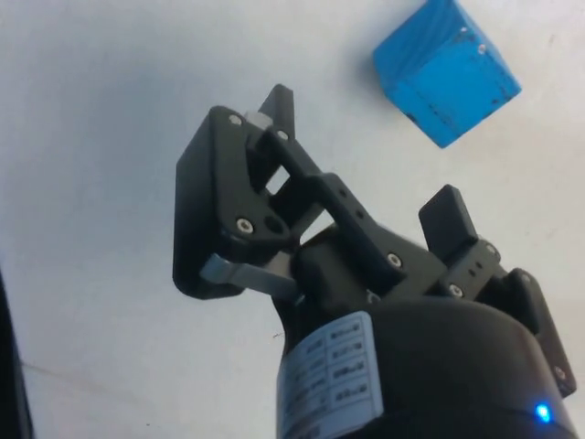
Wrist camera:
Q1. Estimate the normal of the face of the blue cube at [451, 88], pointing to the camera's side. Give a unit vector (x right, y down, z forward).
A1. (-0.02, 0.67, -0.74)

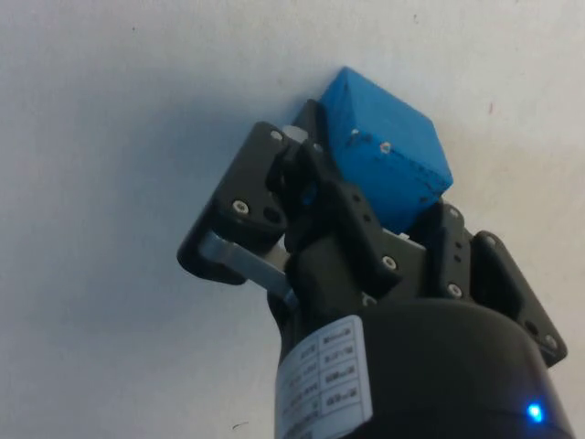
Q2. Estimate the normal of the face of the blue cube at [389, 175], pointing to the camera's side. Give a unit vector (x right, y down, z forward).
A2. (0.03, 0.46, -0.89)

